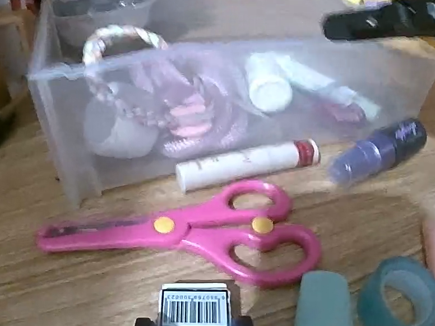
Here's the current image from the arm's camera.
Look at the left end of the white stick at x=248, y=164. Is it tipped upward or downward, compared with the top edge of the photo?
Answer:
down
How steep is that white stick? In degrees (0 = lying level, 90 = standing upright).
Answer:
0°
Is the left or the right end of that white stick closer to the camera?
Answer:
left
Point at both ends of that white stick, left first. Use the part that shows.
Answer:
x=176, y=180 and x=319, y=150
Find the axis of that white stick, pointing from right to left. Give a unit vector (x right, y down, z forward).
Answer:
[-0.93, 0.20, -0.32]
